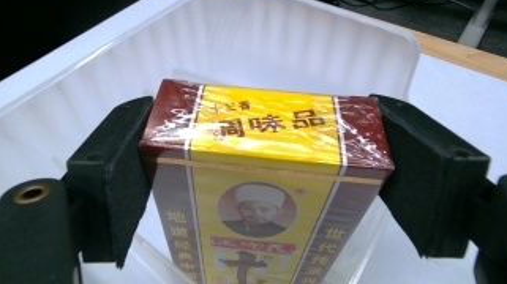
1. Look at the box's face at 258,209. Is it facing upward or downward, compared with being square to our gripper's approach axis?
downward
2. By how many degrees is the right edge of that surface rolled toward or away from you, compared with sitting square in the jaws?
6° toward me
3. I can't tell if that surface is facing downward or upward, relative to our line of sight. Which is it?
downward
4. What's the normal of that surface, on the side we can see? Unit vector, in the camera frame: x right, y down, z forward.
[-0.06, 0.77, -0.64]
